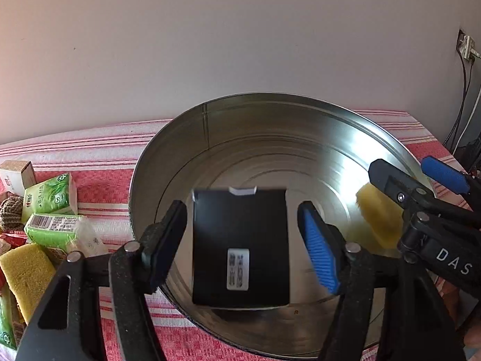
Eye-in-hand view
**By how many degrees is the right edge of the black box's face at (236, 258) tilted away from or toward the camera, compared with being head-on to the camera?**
1 degree toward

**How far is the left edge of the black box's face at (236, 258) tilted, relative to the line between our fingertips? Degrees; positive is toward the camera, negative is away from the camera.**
-1

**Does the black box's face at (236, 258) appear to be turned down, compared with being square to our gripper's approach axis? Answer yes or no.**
No

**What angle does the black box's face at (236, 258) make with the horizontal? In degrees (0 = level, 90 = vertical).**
23 degrees

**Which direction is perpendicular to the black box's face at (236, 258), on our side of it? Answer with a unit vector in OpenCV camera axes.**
x=0.00, y=-0.35, z=-0.94

